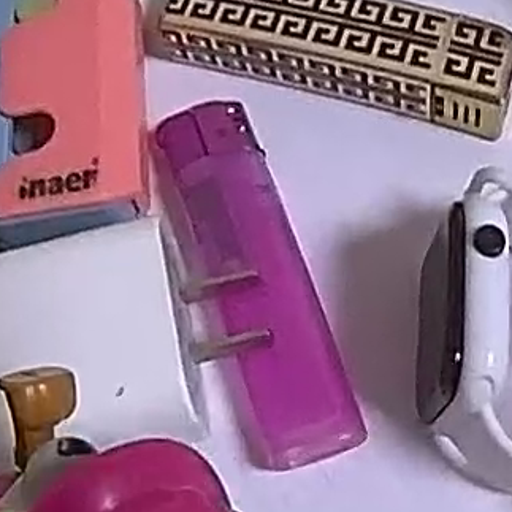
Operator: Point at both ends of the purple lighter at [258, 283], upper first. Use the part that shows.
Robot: [193, 107] and [318, 460]
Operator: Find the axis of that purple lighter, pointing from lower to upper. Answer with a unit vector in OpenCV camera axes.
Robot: [-0.31, -0.86, 0.42]
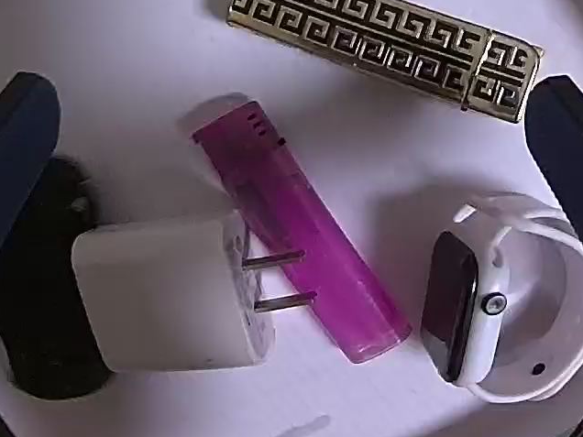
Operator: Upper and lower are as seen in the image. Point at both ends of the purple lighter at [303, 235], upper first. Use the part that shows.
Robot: [221, 115] and [389, 349]
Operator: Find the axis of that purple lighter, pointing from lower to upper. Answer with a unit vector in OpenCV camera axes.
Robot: [-0.55, -0.82, -0.14]
